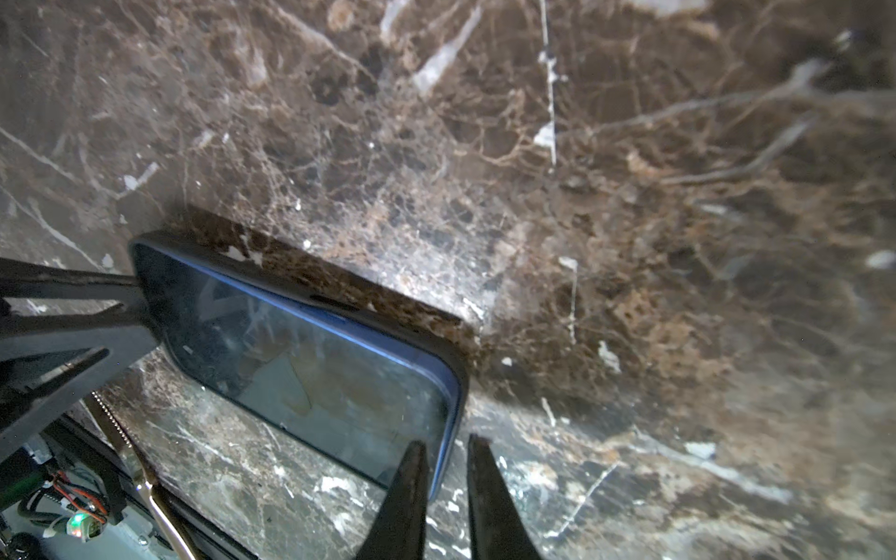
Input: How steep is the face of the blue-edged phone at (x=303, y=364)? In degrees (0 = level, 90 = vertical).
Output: 5°
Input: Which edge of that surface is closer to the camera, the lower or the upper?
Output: upper
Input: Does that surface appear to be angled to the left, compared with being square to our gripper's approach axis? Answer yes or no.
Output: yes
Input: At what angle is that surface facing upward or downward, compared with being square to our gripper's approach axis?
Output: 1° up
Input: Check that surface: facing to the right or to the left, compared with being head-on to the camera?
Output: left
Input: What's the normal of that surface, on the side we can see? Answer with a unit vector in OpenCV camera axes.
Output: x=-0.35, y=0.41, z=-0.84
